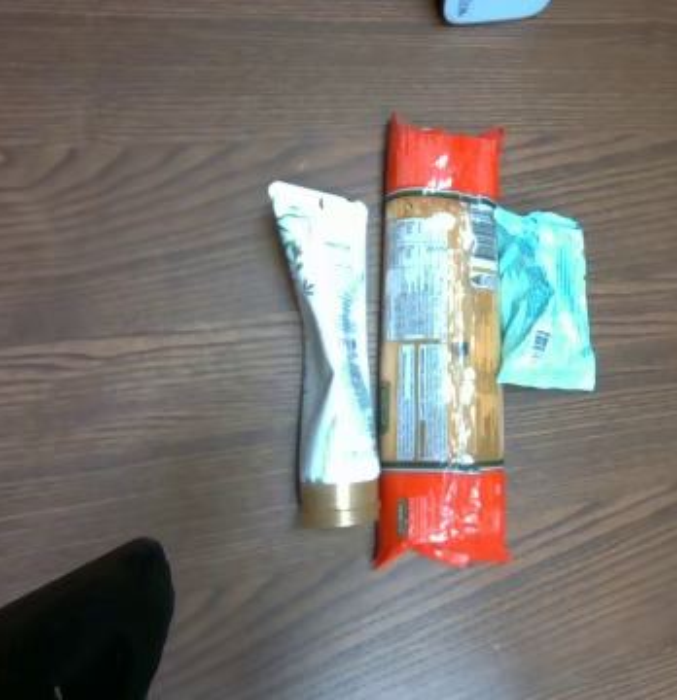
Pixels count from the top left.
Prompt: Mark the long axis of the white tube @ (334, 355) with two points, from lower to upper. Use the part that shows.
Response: (342, 526) and (327, 183)

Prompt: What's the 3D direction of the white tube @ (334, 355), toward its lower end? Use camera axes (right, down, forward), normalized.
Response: (0.04, 0.98, -0.17)

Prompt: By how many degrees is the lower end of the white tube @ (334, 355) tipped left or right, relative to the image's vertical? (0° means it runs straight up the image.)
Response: 3° right.

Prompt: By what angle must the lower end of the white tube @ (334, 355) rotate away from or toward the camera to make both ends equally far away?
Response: Turn it 10° away from the camera.

